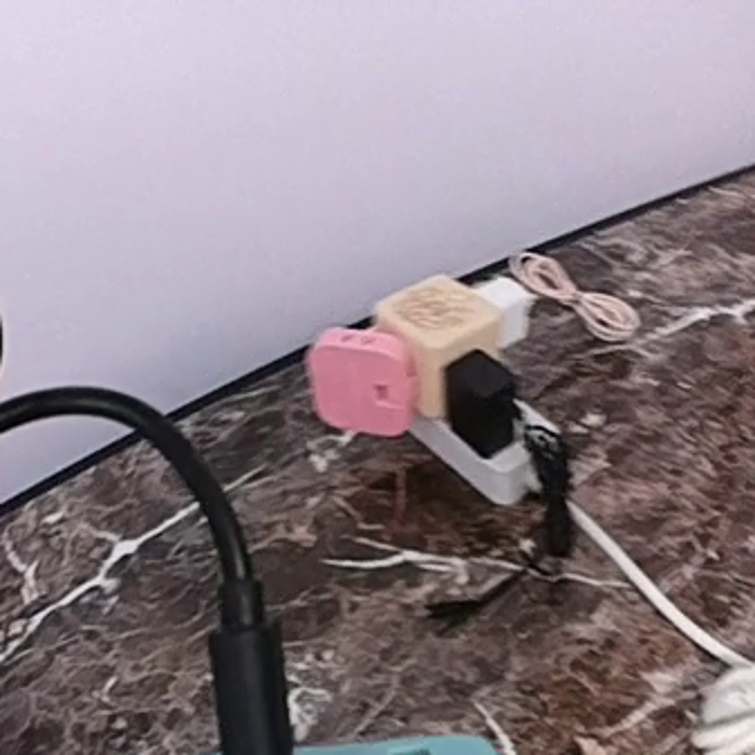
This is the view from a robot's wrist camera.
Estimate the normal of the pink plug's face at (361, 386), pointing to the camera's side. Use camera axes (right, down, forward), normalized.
[-0.27, 0.62, -0.73]
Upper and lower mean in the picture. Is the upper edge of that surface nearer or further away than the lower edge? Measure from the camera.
Nearer
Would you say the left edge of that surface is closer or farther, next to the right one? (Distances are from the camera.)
Farther
